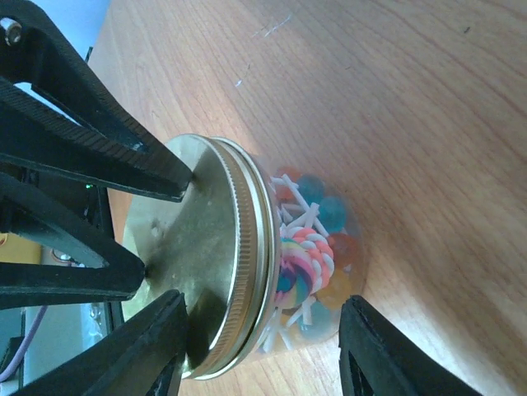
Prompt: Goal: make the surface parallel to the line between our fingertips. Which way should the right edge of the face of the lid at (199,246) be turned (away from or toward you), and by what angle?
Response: Turn it 45° away from me

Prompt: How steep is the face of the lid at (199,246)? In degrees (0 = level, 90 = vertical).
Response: 1°

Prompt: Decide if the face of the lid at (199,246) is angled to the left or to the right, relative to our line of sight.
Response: Left

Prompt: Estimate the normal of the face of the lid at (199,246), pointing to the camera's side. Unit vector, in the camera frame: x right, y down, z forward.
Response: [-0.72, -0.13, -0.68]

